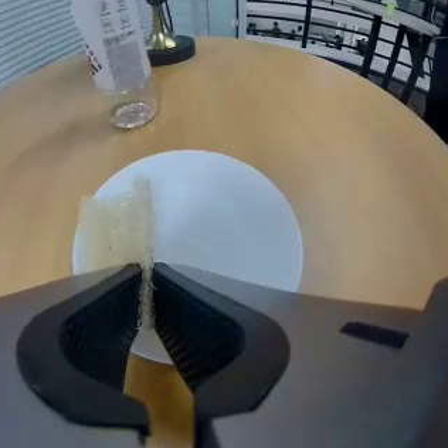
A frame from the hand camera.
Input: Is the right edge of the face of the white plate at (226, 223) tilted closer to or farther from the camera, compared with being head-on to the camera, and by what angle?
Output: farther by 7 degrees
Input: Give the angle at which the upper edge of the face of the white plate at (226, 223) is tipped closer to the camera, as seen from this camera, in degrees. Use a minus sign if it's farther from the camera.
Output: -25
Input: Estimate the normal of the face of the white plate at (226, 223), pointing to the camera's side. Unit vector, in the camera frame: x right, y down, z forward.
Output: [0.11, -0.42, -0.90]
